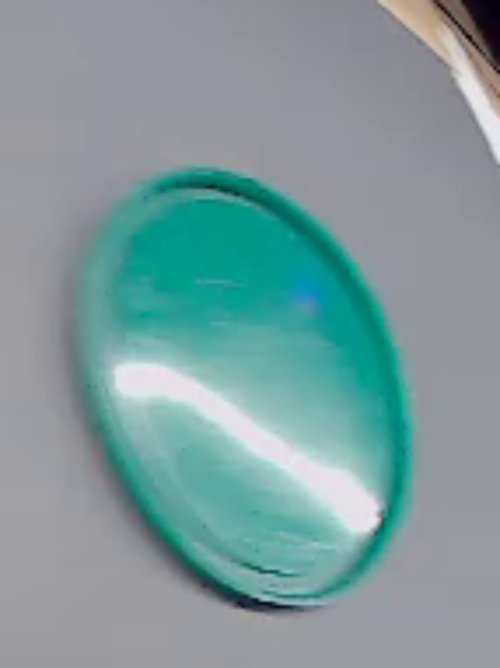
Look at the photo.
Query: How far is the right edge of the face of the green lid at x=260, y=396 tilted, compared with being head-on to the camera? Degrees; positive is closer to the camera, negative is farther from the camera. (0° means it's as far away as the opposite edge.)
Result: -29
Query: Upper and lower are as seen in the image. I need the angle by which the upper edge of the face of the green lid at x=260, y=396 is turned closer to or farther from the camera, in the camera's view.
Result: farther from the camera by 18 degrees
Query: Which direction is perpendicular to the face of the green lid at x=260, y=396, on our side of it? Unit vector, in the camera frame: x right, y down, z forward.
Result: x=0.45, y=-0.34, z=-0.82
